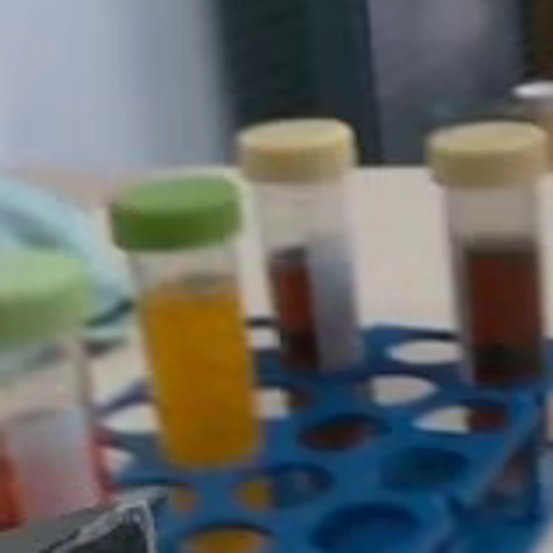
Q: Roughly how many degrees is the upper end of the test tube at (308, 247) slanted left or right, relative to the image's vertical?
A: 8 deg left
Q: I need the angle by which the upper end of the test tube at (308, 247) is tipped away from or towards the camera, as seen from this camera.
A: 13 deg towards
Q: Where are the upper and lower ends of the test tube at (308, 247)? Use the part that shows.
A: (289, 119) and (327, 372)
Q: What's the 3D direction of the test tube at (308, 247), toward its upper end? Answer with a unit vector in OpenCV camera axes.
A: [-0.14, -0.96, -0.25]
